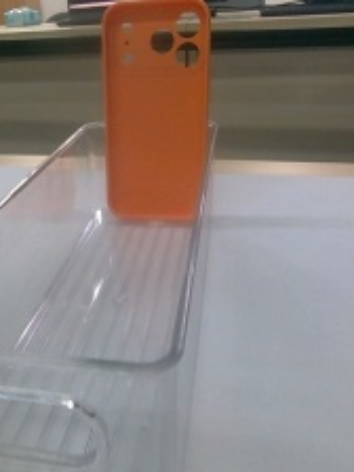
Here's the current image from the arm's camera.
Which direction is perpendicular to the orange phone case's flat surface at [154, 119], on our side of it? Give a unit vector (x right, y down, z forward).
(-0.10, 0.25, -0.96)
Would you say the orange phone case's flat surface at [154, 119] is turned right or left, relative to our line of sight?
Left.
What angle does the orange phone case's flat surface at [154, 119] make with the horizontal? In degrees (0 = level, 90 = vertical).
78 degrees.
